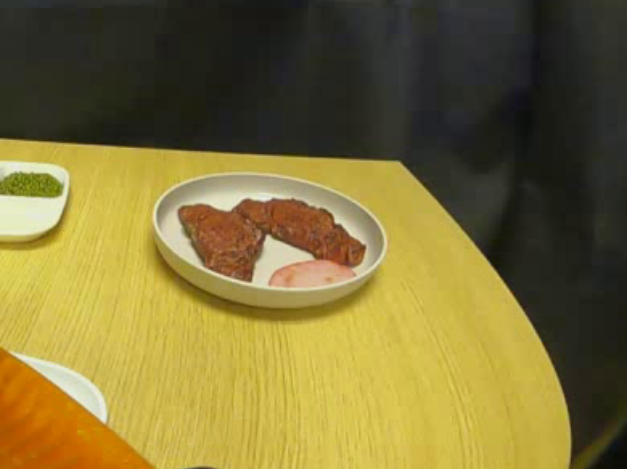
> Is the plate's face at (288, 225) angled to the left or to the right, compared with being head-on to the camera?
Right.
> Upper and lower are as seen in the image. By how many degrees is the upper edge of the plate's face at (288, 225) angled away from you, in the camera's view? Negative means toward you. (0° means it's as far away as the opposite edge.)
60
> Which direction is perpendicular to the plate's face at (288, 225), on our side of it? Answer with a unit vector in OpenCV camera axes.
x=0.23, y=-0.84, z=-0.50
